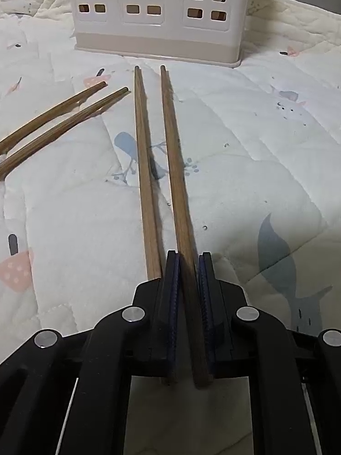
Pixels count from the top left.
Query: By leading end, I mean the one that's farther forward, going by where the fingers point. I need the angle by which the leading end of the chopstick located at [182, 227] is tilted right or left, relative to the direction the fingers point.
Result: 8° left
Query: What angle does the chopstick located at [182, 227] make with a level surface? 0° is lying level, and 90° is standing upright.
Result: 1°
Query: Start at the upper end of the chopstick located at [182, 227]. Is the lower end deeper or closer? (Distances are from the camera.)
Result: closer
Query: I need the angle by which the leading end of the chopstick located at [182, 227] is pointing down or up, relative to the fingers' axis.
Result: 37° up
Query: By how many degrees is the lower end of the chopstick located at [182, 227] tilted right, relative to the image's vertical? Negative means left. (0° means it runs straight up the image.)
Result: 7
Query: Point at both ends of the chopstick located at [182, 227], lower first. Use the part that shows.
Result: [203, 387] and [164, 65]
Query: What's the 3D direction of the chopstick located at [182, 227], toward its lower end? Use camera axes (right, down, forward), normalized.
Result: x=0.08, y=0.86, z=-0.51
